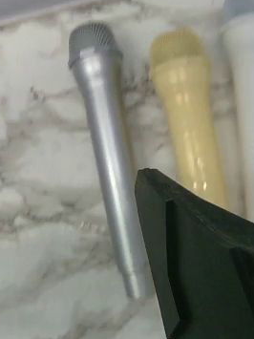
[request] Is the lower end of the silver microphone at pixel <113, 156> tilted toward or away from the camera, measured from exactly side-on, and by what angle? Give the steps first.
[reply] Ends: lower <137, 298>; upper <90, 22>
Axis, upper to lower (right, down, forward): (0.17, 0.99, -0.02)
Result: 4 deg toward the camera
